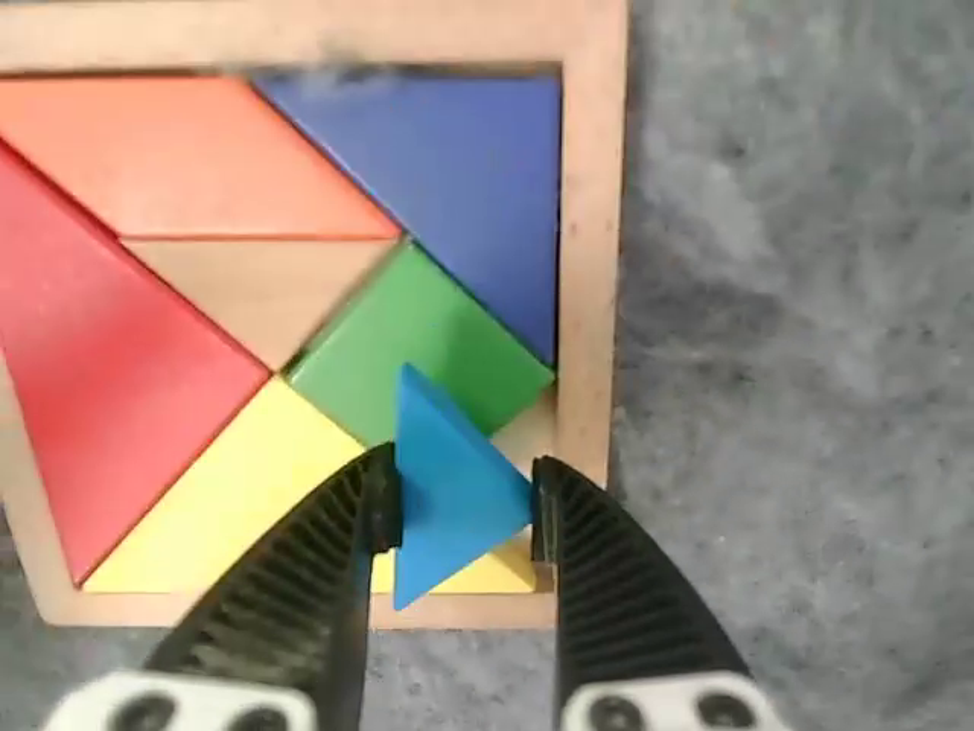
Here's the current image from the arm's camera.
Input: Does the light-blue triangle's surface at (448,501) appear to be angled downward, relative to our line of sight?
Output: yep
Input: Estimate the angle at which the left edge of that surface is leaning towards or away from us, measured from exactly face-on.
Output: away by 8 deg
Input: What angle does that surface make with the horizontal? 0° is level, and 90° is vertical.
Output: 8 deg
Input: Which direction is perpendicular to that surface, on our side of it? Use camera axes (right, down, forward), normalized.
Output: x=-0.07, y=0.24, z=-0.97
